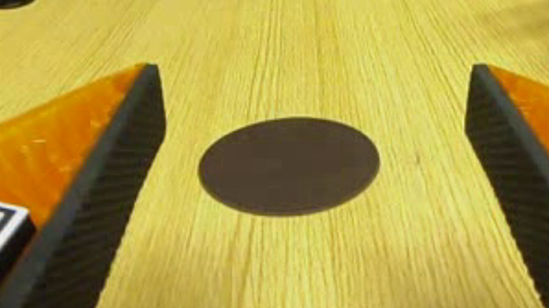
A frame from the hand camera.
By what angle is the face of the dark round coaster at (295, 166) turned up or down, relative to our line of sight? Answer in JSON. {"direction": "up", "degrees": 45}
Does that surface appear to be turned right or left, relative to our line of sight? Left.
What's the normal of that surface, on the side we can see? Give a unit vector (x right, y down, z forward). (-0.12, -0.72, -0.68)
